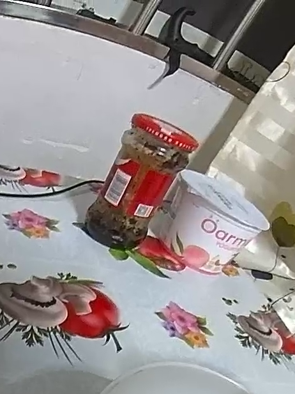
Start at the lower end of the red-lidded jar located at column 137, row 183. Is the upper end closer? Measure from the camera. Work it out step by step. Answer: Ends: upper column 170, row 123; lower column 106, row 245
Axis, lower to upper (right, down, forward): [0.43, -0.85, -0.31]
Result: Yes
